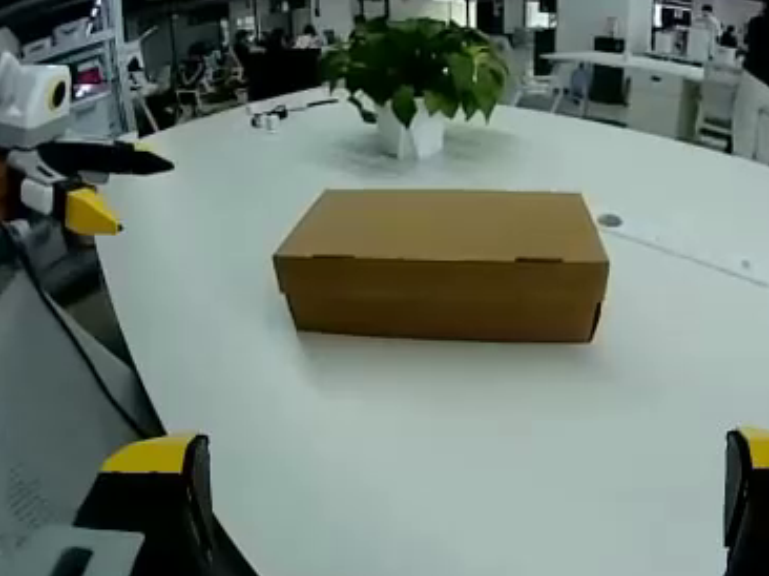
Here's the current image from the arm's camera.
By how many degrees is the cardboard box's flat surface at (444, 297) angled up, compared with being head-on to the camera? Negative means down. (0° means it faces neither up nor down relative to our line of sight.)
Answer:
-38
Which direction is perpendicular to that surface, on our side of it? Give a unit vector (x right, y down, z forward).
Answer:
(-0.21, 0.60, -0.77)
